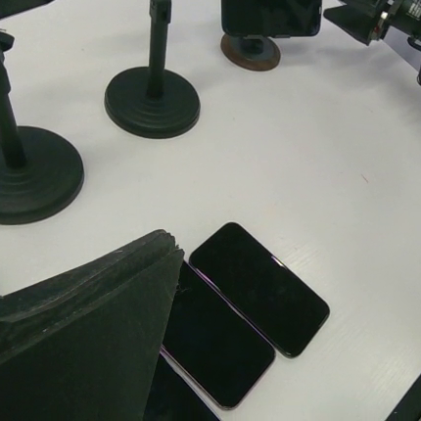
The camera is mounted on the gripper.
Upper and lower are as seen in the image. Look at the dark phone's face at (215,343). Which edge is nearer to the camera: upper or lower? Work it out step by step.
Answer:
Normal (right, down, forward): x=0.16, y=-0.52, z=-0.84
Result: lower
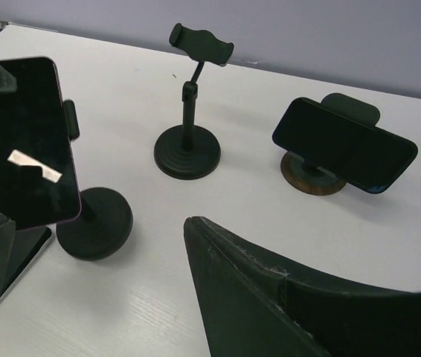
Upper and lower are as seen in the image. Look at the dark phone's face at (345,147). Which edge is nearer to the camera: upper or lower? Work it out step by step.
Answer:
Normal (right, down, forward): x=-0.51, y=0.25, z=-0.82
Result: upper
